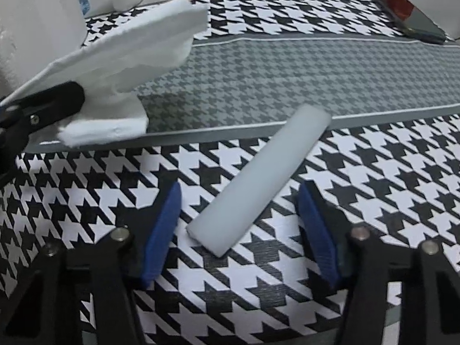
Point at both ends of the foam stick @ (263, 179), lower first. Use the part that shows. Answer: (201, 247) and (321, 107)
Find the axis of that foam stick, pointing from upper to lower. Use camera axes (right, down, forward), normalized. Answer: [-0.65, 0.67, -0.35]
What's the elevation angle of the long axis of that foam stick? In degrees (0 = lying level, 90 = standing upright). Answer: 1°.
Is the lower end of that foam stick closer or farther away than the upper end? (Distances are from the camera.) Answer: Closer.
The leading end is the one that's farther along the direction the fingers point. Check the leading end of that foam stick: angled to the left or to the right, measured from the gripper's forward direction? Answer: To the right.
